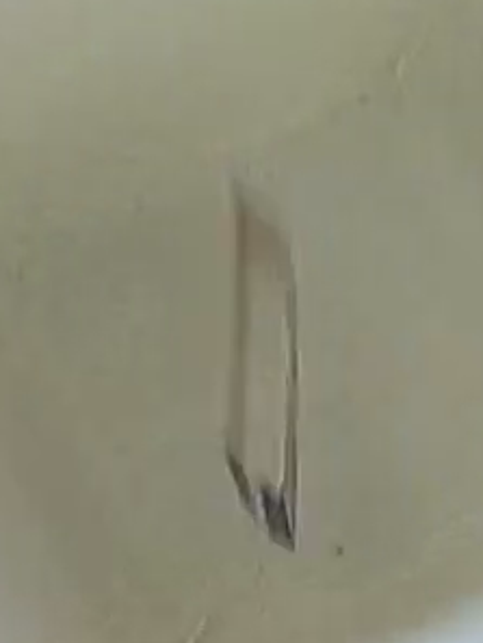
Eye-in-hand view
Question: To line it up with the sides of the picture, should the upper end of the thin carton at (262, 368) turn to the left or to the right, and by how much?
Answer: Turn it 1° to the right.

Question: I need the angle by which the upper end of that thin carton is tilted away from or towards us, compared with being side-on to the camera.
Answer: 6° away from us.

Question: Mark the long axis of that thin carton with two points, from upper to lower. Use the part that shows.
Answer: (260, 186) and (264, 549)

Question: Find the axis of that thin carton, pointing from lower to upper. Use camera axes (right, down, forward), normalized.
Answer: [-0.01, -0.99, 0.14]

